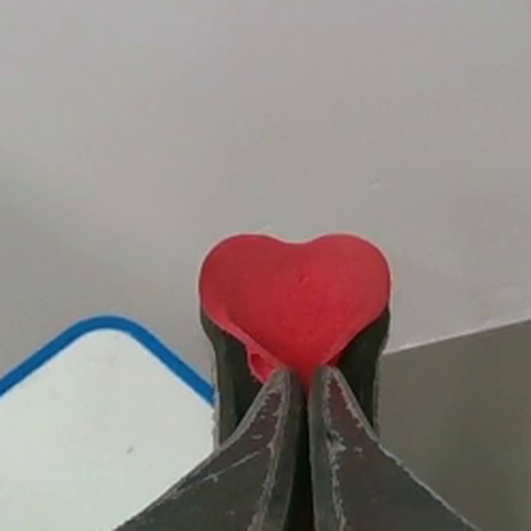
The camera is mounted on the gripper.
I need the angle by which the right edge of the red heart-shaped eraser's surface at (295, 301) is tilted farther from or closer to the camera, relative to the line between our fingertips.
farther by 1°
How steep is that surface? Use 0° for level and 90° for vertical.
45°
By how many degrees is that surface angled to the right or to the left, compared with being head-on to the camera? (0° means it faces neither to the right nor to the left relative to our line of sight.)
0°
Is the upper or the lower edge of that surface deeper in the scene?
upper
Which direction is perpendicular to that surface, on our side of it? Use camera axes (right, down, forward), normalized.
x=-0.04, y=-0.44, z=-0.90
